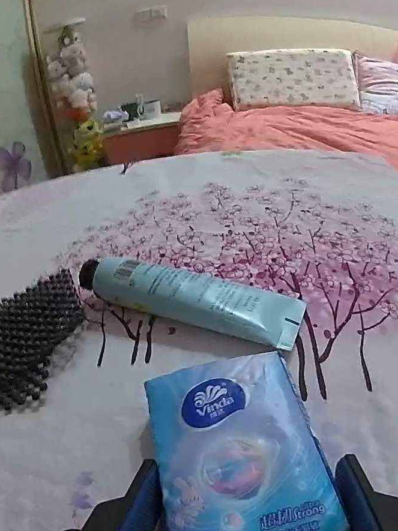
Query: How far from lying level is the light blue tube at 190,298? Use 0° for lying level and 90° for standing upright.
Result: 4 degrees
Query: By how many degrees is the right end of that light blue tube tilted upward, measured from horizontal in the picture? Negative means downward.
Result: -15
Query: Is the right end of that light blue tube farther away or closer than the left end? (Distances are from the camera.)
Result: closer
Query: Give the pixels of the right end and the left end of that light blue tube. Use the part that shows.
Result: 299,329 and 80,270
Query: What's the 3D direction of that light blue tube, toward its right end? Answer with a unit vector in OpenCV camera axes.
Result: x=0.90, y=0.22, z=-0.39
